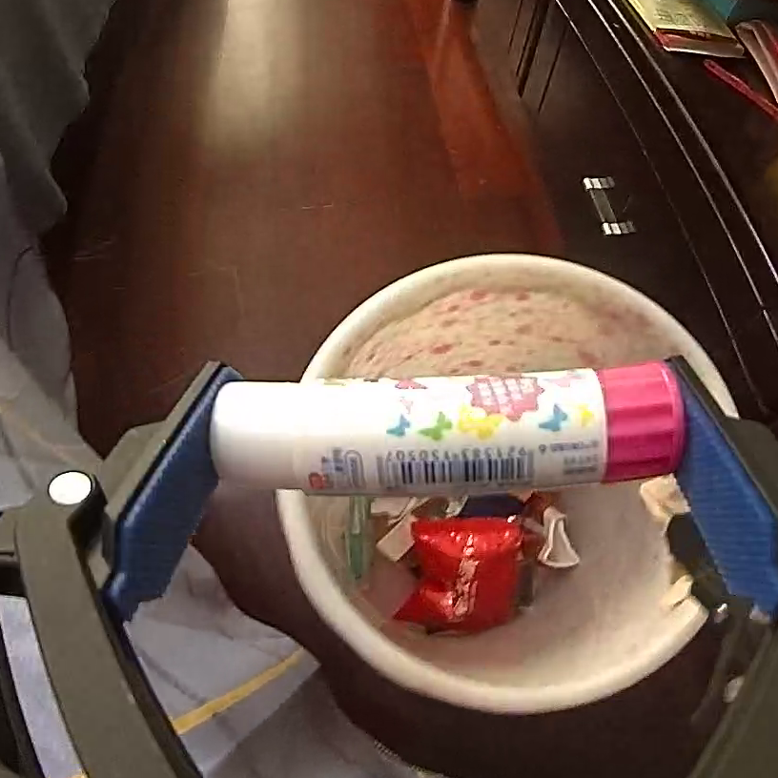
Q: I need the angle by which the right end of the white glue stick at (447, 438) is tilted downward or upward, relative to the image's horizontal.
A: 2° upward
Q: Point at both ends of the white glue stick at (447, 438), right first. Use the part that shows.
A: (683, 418) and (211, 432)
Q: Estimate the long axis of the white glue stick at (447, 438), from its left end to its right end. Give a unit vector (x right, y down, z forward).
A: x=1.00, y=-0.01, z=-0.09
